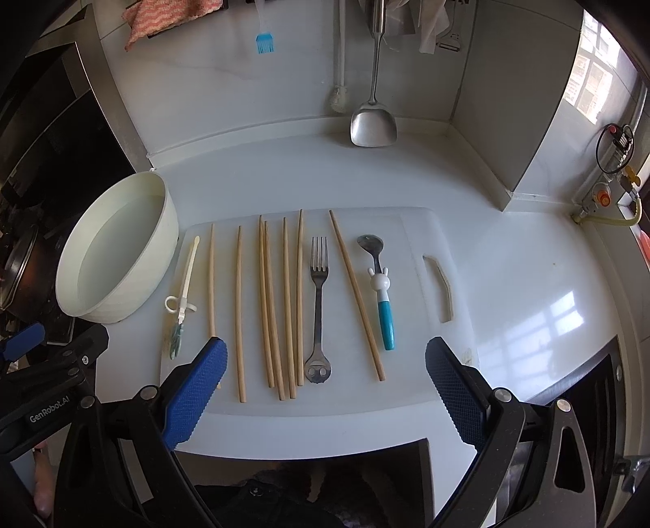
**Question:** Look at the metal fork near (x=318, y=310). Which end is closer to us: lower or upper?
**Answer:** The lower end

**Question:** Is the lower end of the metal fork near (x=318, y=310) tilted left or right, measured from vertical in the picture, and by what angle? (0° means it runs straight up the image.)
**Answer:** Left by 1°

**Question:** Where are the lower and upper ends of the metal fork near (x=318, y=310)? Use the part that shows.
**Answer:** (x=317, y=383) and (x=320, y=236)

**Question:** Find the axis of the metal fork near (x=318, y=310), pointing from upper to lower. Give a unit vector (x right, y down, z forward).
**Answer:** (-0.01, 0.86, -0.52)

